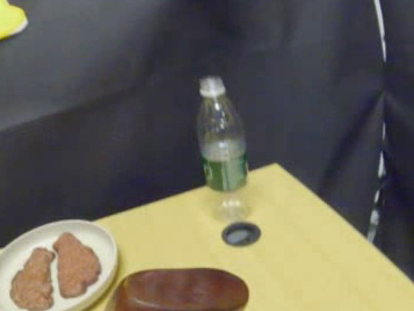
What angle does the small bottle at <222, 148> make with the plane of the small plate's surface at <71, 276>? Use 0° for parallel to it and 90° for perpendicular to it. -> 76°
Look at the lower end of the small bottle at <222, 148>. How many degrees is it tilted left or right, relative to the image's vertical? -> 8° right
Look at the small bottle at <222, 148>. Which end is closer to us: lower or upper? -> upper
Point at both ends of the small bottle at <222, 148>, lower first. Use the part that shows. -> <230, 221> and <210, 76>
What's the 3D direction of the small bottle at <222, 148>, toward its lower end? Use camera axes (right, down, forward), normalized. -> (0.12, 0.95, 0.29)
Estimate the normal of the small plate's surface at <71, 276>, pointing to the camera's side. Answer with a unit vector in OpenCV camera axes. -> (-0.16, -0.85, -0.51)
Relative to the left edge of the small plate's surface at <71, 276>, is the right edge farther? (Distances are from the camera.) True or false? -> false
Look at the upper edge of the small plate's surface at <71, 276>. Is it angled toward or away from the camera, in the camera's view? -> away
